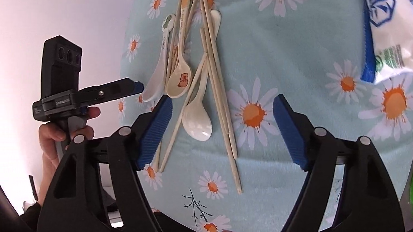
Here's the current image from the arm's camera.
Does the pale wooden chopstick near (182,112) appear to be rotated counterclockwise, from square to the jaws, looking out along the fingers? no
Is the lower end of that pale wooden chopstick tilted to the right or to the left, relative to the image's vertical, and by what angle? 21° left
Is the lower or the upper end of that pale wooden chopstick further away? lower
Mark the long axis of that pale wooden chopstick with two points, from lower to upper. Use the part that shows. (160,172) and (206,52)
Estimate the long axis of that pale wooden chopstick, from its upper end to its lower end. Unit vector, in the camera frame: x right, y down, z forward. (-0.36, 0.82, 0.44)
